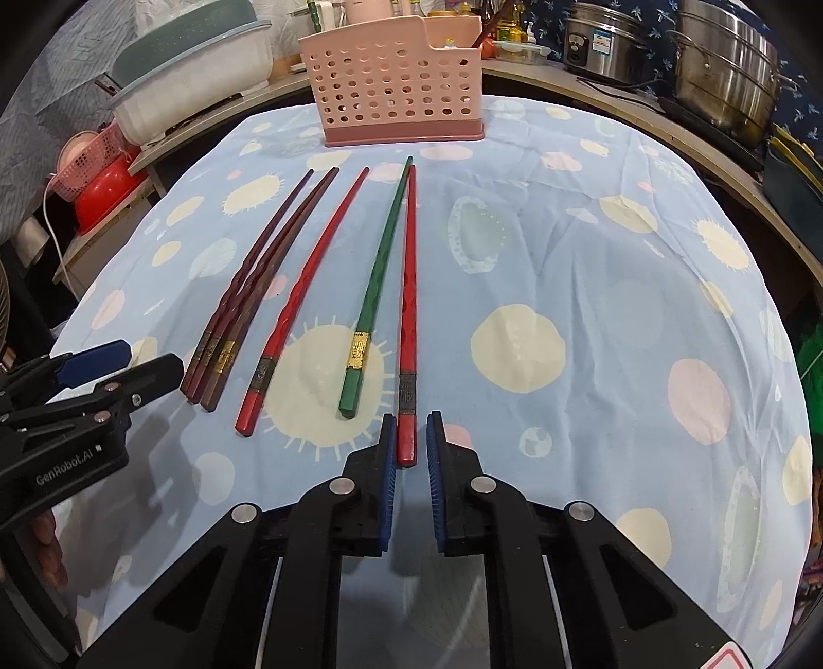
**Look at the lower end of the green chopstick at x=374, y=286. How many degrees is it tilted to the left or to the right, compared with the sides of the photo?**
14 deg left

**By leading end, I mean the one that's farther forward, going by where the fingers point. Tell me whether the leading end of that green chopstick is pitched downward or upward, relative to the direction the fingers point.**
Up

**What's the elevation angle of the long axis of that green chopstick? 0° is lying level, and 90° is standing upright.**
1 deg

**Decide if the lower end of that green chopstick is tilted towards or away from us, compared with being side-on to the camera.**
Towards

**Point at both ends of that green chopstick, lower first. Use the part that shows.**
x=344, y=418 and x=411, y=157

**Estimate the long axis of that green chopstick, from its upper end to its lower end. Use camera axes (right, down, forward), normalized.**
[-0.11, 0.81, -0.57]

